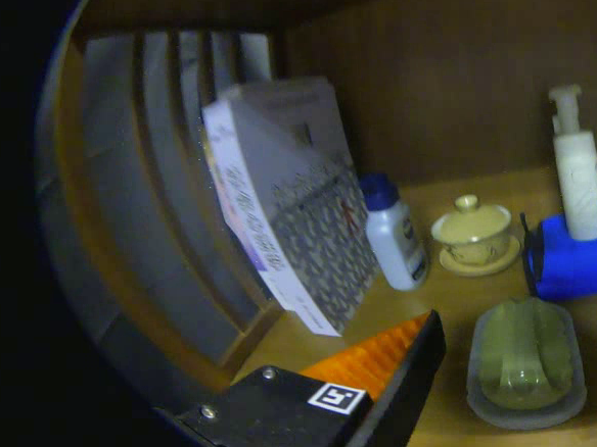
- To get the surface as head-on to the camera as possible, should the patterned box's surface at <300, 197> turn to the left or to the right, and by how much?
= turn it left by 50 deg
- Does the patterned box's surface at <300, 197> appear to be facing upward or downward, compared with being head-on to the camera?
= up
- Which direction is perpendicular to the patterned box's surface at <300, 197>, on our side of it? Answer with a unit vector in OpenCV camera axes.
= (0.76, -0.10, -0.65)
